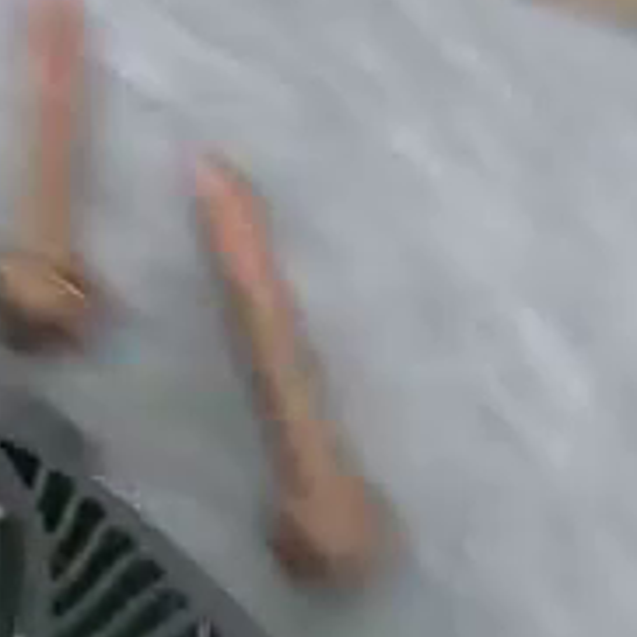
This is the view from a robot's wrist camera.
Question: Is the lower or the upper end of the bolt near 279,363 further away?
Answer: The upper end

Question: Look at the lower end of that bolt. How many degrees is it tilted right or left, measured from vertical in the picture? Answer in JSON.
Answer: {"direction": "right", "degrees": 17}

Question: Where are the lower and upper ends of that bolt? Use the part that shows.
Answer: 348,583 and 214,153

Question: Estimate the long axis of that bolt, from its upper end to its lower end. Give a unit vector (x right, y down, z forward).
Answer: x=0.26, y=0.83, z=-0.50

